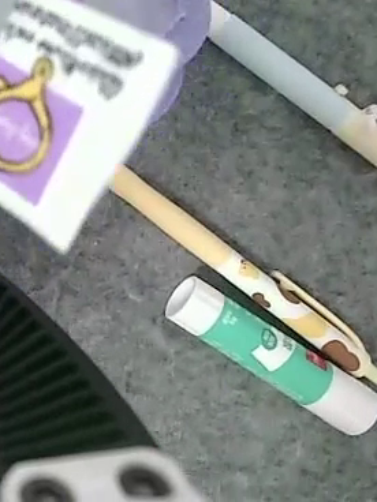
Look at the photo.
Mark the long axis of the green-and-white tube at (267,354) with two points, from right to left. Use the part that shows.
(375,422) and (172,294)
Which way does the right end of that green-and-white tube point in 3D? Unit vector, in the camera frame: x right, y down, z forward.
(0.80, 0.52, 0.29)
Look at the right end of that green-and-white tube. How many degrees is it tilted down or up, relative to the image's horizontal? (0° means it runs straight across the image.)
Down by 32°.
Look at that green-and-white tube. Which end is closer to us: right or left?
The left end.
